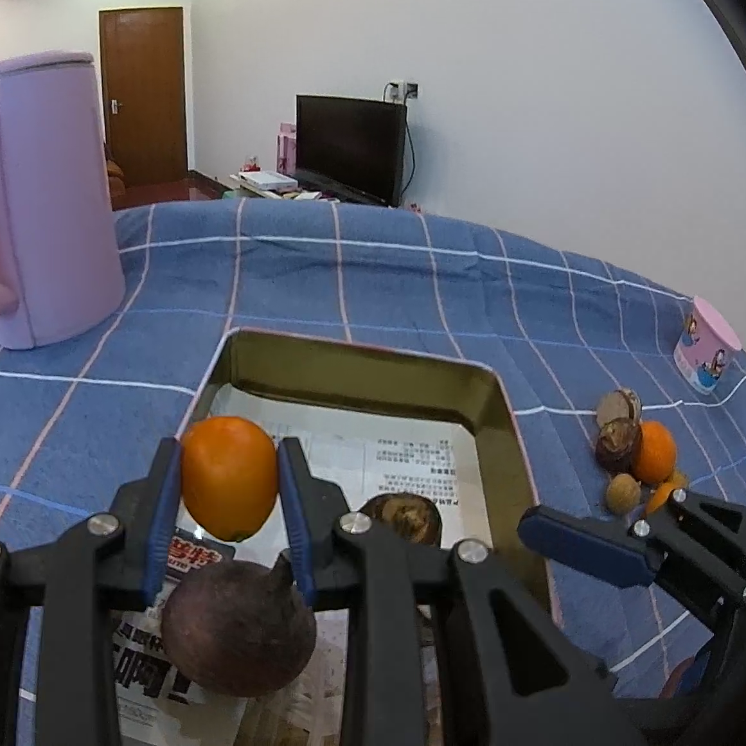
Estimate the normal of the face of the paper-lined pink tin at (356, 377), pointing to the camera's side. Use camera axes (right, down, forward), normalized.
[0.01, 0.64, -0.77]

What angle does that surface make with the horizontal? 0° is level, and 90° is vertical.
88 deg

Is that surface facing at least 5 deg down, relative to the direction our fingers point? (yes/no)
Yes

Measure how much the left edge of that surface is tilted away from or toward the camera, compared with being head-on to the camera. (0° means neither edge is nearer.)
2 deg away from the camera

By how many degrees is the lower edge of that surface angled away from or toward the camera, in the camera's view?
41 deg away from the camera

